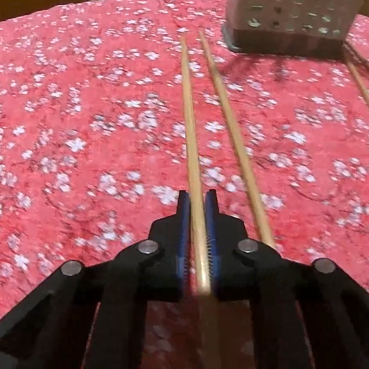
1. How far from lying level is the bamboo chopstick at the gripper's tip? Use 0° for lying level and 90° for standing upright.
8 degrees.
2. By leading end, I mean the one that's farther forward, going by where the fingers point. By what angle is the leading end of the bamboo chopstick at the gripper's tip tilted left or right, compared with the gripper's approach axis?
Left by 5 degrees.
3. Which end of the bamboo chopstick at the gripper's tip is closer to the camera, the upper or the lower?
Lower.
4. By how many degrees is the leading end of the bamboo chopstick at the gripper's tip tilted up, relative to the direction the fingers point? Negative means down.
30
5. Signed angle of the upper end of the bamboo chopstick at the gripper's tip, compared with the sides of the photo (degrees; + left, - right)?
5
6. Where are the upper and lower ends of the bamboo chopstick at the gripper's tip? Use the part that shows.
183,37 and 204,295
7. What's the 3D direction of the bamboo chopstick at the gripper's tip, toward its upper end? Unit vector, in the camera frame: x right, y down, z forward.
(-0.04, -0.83, 0.56)
